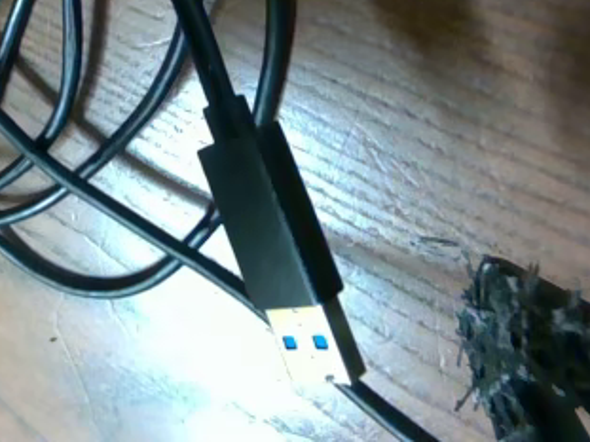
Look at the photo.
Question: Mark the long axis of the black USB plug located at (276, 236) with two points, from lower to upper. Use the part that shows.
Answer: (335, 387) and (224, 102)

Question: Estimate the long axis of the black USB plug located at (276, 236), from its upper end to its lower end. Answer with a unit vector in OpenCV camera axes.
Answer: [0.34, 0.92, 0.20]

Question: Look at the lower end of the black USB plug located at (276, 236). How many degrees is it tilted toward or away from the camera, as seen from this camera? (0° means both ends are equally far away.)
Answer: away from the camera by 13°

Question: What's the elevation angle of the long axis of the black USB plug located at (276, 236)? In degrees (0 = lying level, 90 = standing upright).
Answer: 8°

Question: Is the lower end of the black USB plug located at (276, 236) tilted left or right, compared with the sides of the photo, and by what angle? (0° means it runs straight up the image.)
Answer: right by 21°

